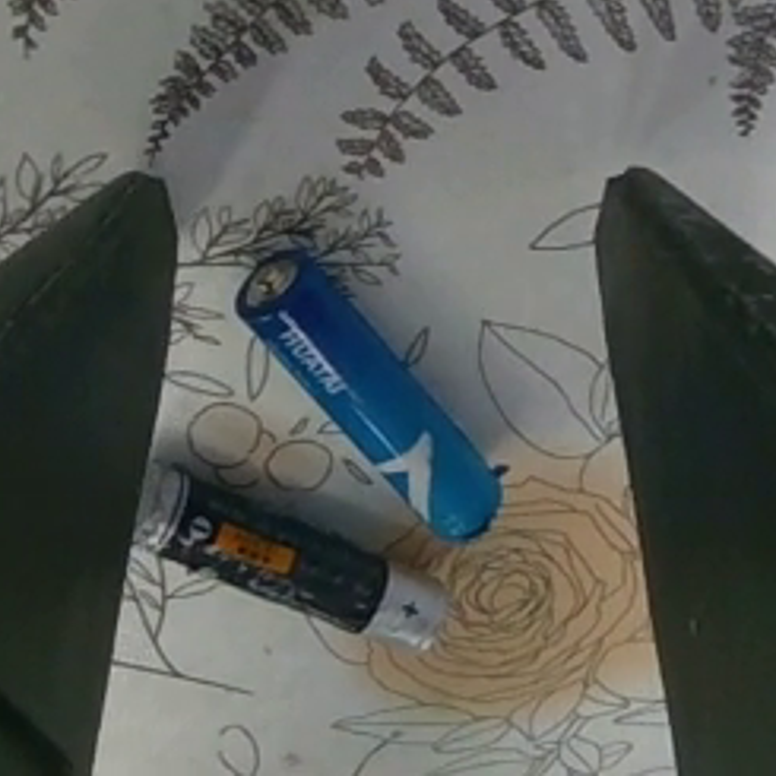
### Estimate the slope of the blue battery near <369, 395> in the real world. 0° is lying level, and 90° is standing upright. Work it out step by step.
Ends: upper <258, 265>; lower <485, 531>
Axis, lower to upper (right, down, forward): [-0.60, -0.69, -0.41]
Up: [0.15, 0.61, -0.78]
Result: 11 deg

